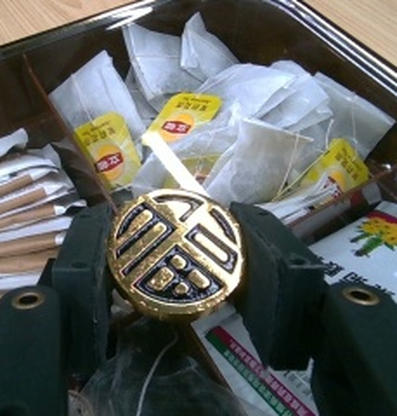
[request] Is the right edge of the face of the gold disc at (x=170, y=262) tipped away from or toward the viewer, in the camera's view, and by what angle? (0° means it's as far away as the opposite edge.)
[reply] 1 deg away from the viewer
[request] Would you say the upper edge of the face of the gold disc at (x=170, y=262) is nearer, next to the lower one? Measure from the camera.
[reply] no
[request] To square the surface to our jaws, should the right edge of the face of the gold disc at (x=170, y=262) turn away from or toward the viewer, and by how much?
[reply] turn it 4 deg away from the viewer
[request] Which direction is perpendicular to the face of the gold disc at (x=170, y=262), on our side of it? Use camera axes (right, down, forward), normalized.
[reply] [0.07, -0.55, -0.83]
